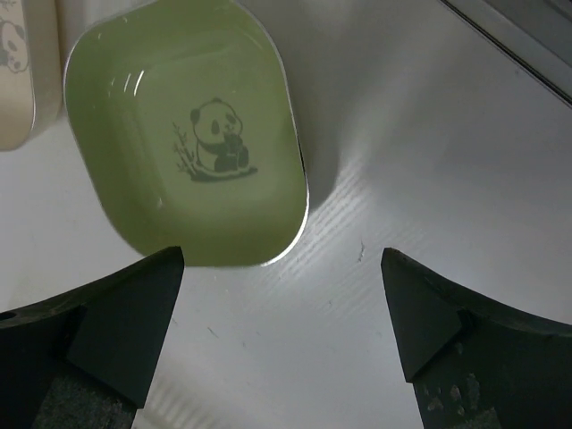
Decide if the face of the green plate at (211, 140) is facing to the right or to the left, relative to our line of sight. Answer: Left
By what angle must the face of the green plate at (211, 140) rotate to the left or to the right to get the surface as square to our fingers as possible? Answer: Turn it right by 20°
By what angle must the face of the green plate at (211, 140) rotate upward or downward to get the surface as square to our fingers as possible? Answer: Turn it down by 27°
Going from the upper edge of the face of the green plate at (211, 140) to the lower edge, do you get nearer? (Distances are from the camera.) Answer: Nope
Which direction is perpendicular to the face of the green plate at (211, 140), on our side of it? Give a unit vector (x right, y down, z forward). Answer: x=-0.33, y=0.37, z=-0.87
